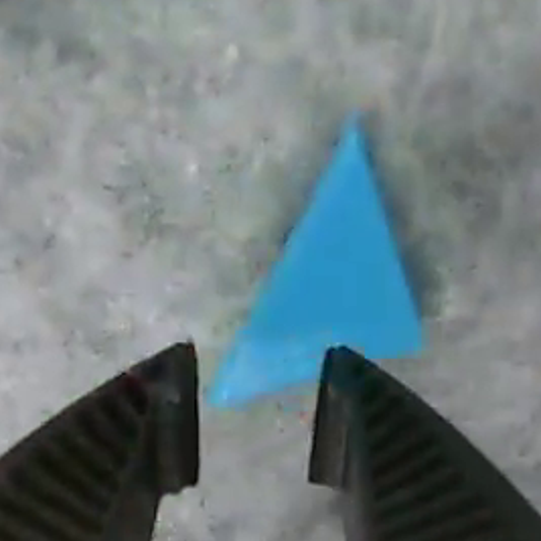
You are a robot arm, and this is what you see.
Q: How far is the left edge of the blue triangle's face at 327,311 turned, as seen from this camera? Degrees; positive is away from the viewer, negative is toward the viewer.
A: -3
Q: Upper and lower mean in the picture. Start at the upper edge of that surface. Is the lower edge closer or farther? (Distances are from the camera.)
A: Farther.
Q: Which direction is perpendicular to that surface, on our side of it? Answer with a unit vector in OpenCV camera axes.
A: x=0.00, y=0.44, z=-0.90
